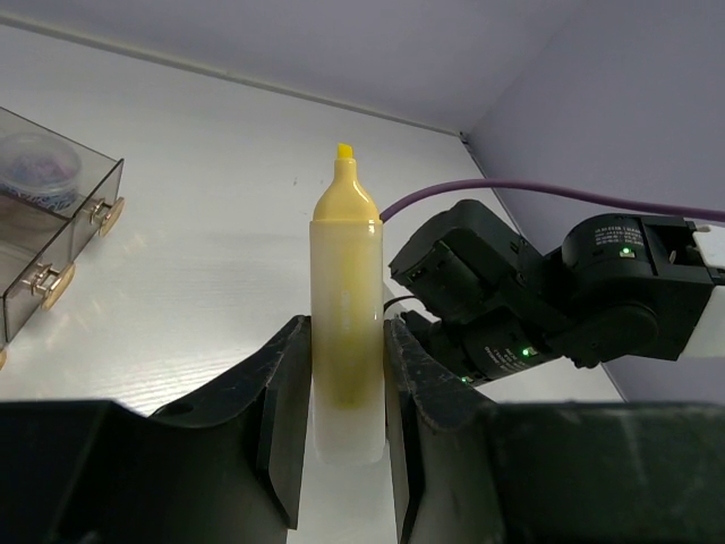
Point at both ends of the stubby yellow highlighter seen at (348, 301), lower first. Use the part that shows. (351, 464) and (346, 144)
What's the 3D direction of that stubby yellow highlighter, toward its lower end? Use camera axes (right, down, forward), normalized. [0.01, 1.00, 0.06]
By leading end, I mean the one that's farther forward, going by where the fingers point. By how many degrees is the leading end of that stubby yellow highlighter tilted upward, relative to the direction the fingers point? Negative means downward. 43
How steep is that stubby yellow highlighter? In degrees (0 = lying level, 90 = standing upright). 36°
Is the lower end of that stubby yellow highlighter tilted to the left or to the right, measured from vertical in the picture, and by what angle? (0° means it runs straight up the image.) to the right by 1°
